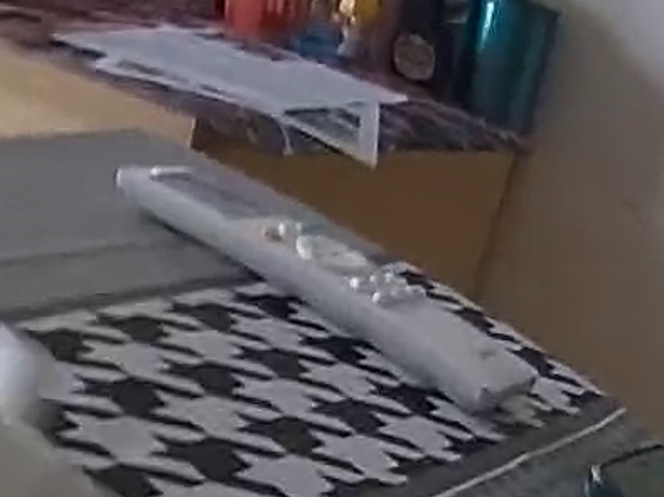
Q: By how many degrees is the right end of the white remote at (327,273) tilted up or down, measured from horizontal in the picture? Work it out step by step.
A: Ends: right (522,399); left (121,165)
Result: down by 30 degrees
